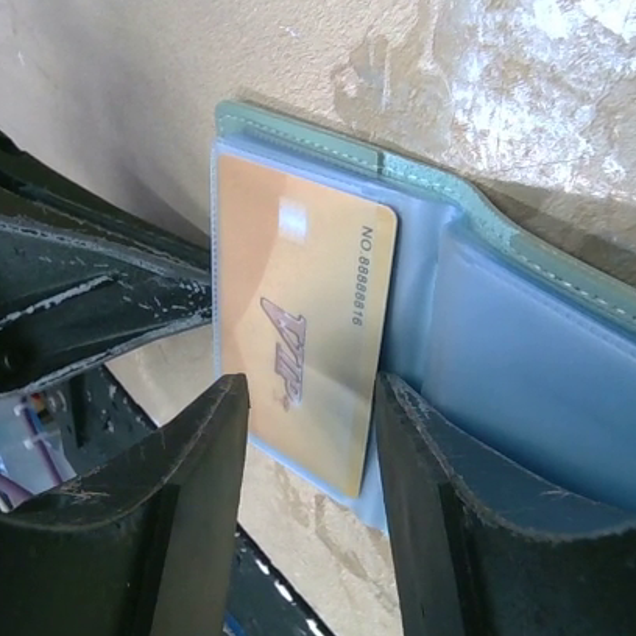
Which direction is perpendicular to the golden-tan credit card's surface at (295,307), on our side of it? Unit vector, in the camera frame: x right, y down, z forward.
x=-0.67, y=0.33, z=-0.67
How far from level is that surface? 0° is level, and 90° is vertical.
7°
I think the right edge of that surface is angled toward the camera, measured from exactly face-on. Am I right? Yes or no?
yes
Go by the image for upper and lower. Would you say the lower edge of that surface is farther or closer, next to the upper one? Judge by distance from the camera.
farther
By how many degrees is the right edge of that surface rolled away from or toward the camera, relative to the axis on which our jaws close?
toward by 42°
